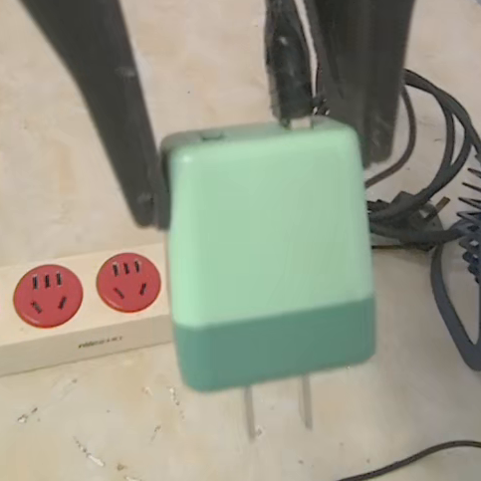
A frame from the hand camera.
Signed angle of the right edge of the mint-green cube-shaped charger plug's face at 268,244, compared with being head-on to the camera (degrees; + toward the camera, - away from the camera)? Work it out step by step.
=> Normal (right, down, forward): [0.15, 0.22, -0.96]
Result: -11
